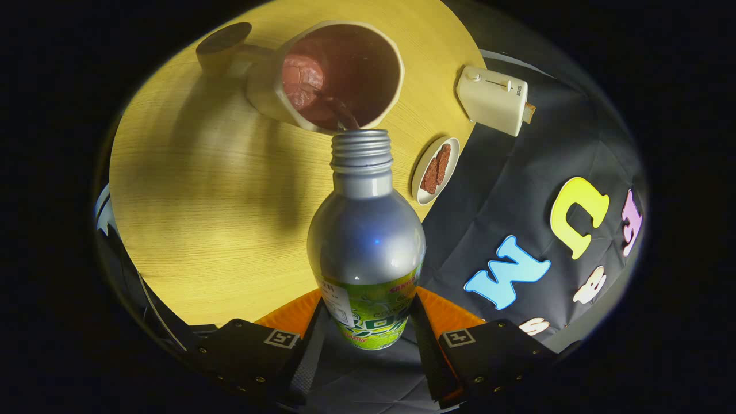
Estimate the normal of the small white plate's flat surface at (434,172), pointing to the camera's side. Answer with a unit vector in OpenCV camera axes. (0.66, 0.46, -0.59)
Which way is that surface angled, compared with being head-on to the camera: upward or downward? downward
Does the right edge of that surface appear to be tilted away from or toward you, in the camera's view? away from me
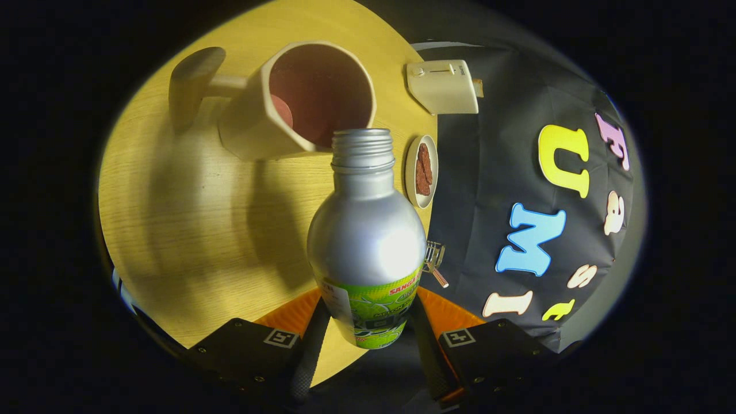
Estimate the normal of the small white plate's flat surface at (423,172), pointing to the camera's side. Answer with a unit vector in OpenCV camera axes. (0.78, 0.09, -0.62)
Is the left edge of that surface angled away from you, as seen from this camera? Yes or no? no
